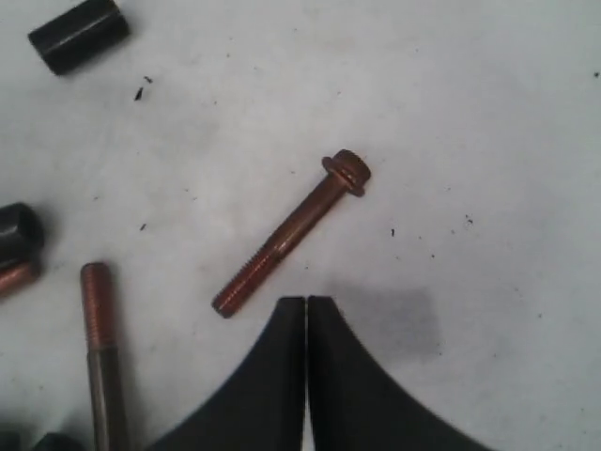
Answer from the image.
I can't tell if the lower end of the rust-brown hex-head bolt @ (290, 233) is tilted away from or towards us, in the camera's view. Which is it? towards
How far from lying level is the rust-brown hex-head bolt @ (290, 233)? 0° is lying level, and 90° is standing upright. 0°
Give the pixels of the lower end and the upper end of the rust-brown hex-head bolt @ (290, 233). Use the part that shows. (218, 312) and (359, 158)
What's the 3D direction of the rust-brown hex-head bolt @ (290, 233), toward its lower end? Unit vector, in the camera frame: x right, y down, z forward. (-0.67, 0.72, -0.18)
